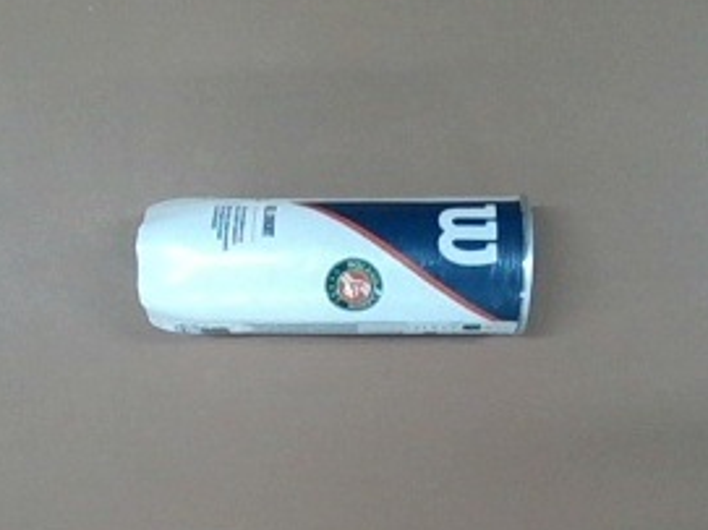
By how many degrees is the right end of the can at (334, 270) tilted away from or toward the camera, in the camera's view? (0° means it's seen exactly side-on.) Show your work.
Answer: Ends: right (532, 275); left (137, 265)
Axis, left to right (right, down, forward): x=1.00, y=0.03, z=-0.05
Result: Toward by 4 degrees
